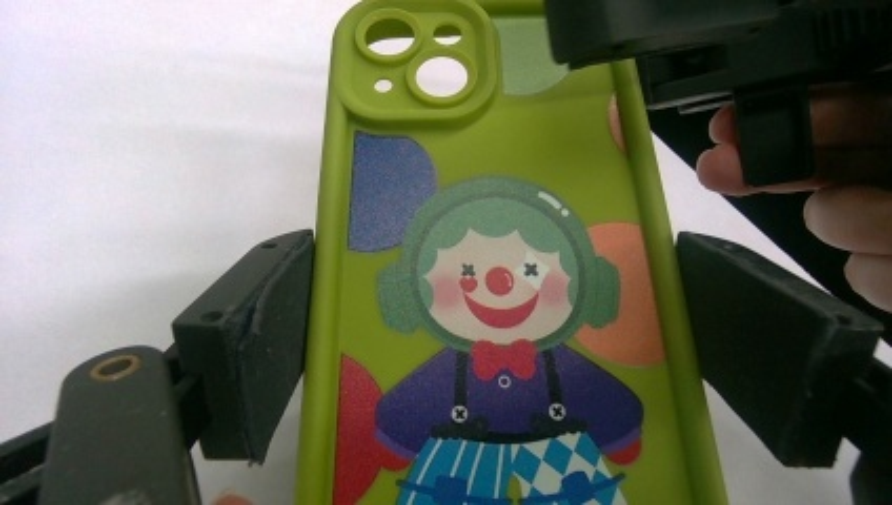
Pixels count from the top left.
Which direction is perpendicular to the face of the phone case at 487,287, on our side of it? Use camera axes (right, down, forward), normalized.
(0.00, -0.30, -0.95)
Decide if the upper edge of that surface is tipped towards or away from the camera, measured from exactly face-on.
Away from the camera
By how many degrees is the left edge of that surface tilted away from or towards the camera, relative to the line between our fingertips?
0 degrees
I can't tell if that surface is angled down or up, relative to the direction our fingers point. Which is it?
Up
